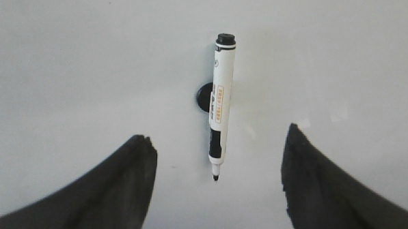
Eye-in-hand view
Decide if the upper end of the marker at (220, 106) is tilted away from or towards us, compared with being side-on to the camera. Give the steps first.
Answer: Ends: upper (225, 33); lower (215, 180)
Axis, lower to upper (right, down, forward): (0.04, -0.87, -0.50)
Result: Towards
